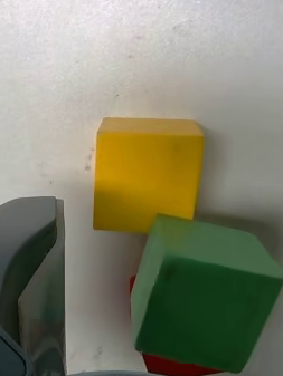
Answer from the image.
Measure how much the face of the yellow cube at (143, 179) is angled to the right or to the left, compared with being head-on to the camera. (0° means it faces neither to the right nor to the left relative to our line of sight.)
3° right.
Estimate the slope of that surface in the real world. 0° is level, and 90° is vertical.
2°.
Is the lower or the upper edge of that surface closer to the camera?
Upper.
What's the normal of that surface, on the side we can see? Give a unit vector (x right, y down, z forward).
(0.05, 0.26, -0.96)
